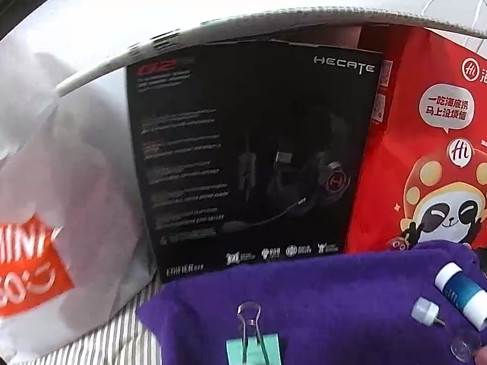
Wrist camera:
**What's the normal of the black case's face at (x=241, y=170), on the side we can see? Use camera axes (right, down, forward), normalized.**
x=0.14, y=0.37, z=-0.92

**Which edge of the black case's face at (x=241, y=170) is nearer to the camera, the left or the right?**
Left.

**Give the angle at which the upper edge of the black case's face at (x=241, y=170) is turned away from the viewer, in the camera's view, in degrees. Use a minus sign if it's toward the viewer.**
-19

